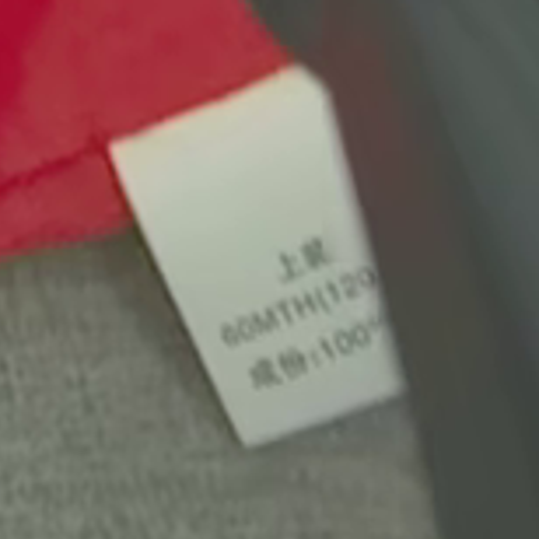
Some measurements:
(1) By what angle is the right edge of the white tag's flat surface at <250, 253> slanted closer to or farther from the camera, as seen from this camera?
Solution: 12 deg farther from the camera
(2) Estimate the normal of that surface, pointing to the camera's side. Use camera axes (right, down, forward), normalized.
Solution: x=0.22, y=-0.07, z=-0.97
